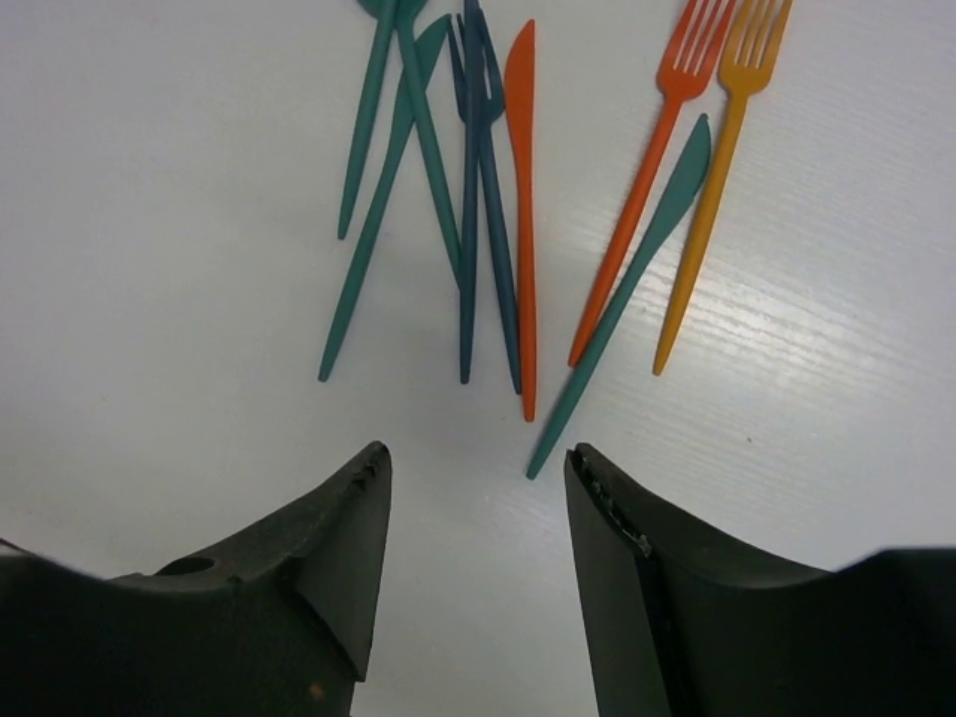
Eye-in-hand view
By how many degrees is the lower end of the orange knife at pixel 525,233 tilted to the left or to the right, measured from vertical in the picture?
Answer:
2° to the right
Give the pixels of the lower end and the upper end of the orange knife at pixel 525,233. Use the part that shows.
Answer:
531,421 and 517,20
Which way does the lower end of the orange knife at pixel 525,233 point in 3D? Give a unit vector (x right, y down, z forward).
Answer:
[0.04, 0.99, 0.10]
